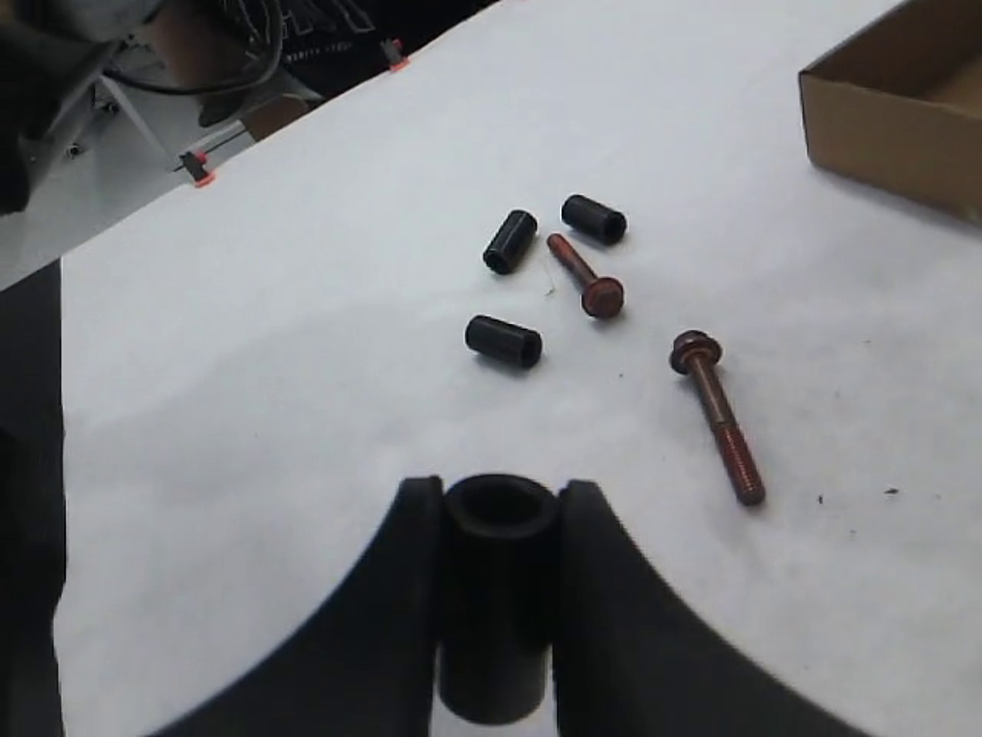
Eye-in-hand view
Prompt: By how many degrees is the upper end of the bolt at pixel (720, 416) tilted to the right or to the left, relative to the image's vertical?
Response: left by 22°

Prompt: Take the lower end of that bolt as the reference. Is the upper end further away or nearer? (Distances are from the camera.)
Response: further away

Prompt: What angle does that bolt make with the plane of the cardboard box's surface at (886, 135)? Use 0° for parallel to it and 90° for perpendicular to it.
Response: 28°

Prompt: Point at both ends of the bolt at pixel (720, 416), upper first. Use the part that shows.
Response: (686, 331) and (756, 505)

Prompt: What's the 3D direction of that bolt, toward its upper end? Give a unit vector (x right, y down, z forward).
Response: (-0.10, -0.74, 0.67)

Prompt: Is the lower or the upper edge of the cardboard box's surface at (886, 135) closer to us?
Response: upper

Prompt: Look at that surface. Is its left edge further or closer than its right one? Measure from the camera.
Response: further

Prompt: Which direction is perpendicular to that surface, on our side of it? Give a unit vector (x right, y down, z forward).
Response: (-0.80, 0.57, -0.18)

